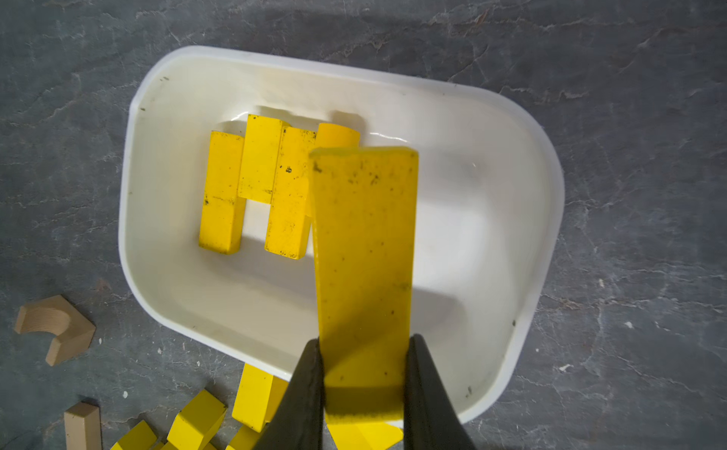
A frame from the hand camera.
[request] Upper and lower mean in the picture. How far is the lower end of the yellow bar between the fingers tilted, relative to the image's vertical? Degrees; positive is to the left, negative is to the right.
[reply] -2
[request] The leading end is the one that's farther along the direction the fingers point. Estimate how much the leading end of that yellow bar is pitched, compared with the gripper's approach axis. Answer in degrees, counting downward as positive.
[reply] -75
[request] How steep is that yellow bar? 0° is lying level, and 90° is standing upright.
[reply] 7 degrees
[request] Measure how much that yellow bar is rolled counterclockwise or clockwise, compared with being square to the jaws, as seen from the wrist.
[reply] 2 degrees CCW
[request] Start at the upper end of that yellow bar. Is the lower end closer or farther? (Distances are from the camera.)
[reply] farther
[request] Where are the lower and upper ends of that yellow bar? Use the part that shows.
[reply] 366,423 and 358,147
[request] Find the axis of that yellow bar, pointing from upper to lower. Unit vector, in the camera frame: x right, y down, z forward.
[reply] [0.03, 0.97, 0.24]
